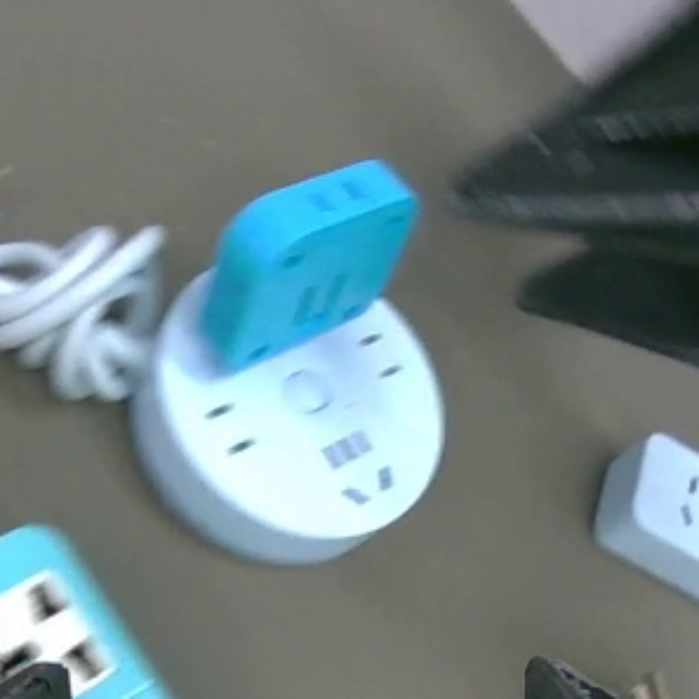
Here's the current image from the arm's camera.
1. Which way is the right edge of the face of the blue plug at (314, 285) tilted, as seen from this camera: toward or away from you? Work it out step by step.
Normal (right, down, forward): [0.59, 0.71, -0.39]
Result: away
